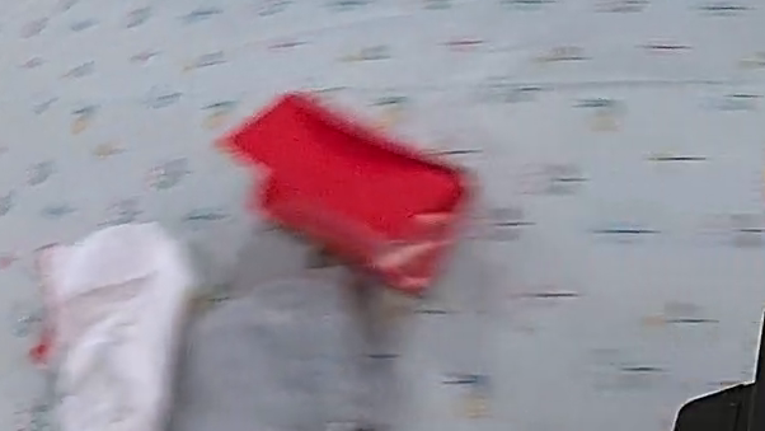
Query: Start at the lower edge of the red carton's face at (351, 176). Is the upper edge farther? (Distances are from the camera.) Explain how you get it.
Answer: Normal (right, down, forward): [-0.17, -0.52, -0.83]
Result: yes
